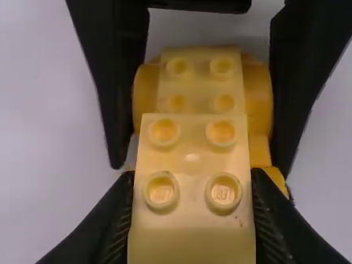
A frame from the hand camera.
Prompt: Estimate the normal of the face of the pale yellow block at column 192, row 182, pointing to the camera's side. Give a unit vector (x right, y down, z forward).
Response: [-0.06, -0.41, -0.91]

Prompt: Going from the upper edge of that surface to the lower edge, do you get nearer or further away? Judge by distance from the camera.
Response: nearer

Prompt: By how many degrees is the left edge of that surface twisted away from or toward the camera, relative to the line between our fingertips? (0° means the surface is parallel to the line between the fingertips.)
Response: 0°

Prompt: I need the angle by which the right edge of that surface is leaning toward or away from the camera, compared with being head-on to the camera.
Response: 1° toward the camera

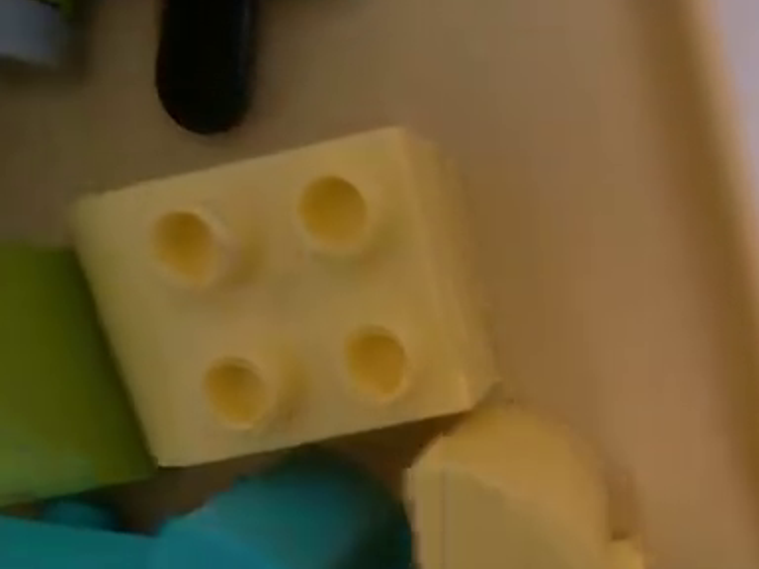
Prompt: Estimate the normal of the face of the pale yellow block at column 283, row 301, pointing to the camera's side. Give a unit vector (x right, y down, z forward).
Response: [-0.43, 0.06, -0.90]

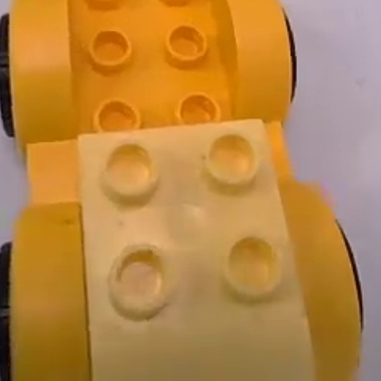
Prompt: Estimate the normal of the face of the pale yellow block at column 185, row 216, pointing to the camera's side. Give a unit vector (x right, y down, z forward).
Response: [0.06, -0.23, -0.97]

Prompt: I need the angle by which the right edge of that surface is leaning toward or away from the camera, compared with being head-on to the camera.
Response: 3° away from the camera

